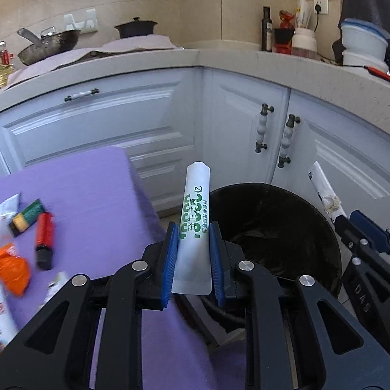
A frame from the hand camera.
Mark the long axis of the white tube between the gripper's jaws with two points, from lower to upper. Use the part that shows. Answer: (190,294) and (199,161)
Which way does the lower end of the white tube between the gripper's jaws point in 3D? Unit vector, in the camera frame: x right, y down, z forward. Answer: (-0.06, 0.83, -0.55)
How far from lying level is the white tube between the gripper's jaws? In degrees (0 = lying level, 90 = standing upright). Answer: 16°
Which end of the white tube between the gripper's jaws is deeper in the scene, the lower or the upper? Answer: upper
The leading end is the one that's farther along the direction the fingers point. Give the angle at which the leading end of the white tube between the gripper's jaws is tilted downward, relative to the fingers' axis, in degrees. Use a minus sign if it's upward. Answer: -37
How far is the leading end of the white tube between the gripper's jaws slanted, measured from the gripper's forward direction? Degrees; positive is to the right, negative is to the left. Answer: 5
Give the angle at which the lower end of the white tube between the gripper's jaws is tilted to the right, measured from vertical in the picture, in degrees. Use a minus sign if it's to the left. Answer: -4
